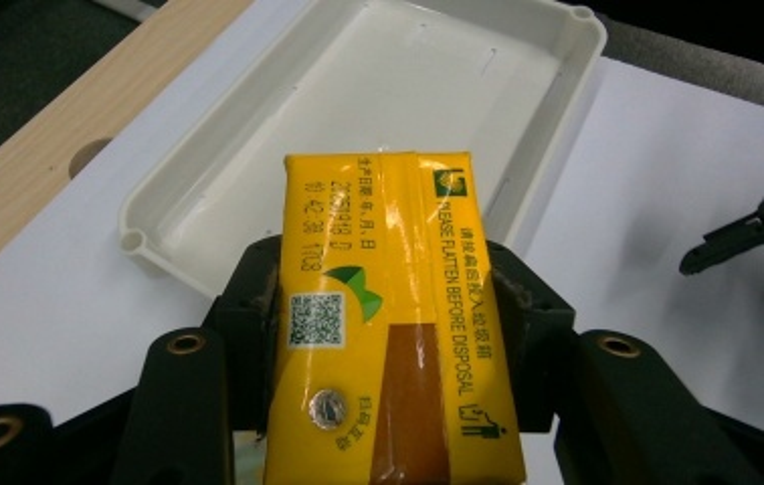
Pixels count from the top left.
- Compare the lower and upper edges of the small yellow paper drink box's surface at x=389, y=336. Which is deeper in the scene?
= upper
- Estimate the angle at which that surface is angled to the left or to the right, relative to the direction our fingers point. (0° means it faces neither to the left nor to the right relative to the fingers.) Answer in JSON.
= {"direction": "right", "degrees": 1}
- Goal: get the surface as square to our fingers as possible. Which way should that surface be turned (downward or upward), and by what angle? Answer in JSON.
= {"turn": "down", "degrees": 43}
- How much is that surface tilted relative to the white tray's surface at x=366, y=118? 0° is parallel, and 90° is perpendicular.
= 2 deg
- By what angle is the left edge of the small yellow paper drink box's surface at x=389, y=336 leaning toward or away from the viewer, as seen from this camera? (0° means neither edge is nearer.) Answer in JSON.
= {"direction": "toward", "degrees": 7}
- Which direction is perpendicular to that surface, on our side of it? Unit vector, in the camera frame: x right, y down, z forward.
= (0.11, -0.43, -0.90)
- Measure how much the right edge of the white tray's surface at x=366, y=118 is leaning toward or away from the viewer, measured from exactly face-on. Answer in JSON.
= {"direction": "away", "degrees": 2}
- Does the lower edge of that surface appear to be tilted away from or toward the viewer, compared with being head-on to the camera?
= toward
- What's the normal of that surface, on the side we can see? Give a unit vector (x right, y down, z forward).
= (0.07, -0.42, -0.91)
